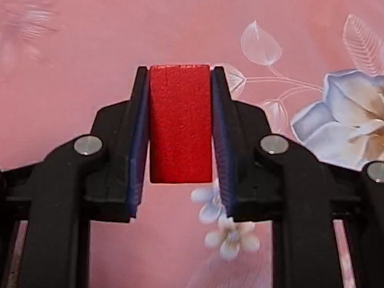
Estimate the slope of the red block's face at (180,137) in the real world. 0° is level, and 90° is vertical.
30°

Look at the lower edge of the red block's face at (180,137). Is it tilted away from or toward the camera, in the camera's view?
away

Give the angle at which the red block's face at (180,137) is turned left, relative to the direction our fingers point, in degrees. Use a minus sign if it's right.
0

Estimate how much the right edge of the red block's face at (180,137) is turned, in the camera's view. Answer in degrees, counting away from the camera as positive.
1

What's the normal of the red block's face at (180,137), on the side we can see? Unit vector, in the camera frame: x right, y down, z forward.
[0.05, 0.25, -0.97]

